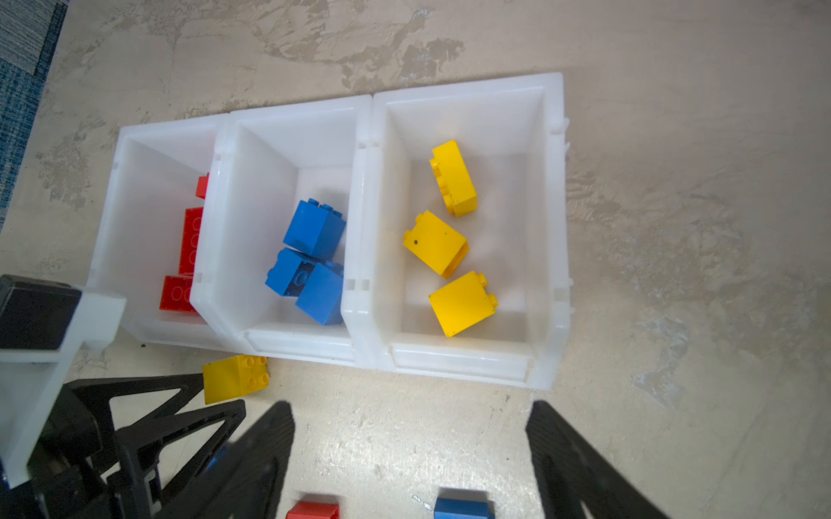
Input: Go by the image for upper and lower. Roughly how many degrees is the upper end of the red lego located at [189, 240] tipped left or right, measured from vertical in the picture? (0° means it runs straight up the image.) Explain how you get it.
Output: Ends: upper [194, 206]; lower [185, 275]
Result: 7 deg right.
